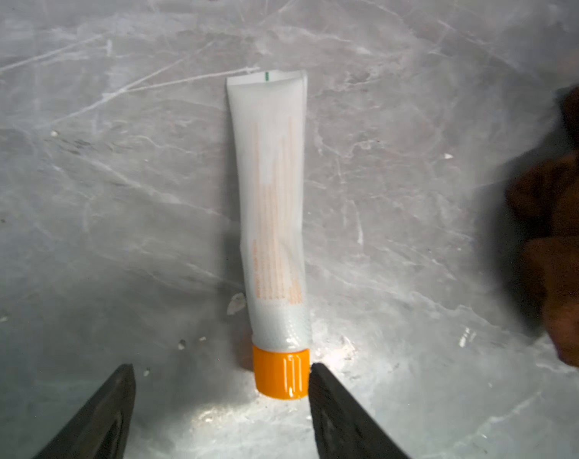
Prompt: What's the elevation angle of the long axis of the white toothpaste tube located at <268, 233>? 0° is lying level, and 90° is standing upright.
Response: 6 degrees

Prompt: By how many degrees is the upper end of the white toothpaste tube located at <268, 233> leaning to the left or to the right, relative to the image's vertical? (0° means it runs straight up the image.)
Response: 7 degrees to the left

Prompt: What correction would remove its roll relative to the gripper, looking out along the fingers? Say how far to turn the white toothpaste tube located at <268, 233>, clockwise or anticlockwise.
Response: turn it 6 degrees clockwise

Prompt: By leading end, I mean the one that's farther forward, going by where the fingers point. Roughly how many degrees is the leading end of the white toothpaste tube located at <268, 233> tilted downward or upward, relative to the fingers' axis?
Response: 49 degrees upward

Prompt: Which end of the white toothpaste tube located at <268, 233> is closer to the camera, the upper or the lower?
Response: the lower end

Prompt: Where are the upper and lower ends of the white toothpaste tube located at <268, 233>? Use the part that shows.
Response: <249, 73> and <288, 399>

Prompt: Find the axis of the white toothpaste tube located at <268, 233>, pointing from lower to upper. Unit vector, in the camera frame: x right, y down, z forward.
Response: [-0.14, -0.96, 0.22]

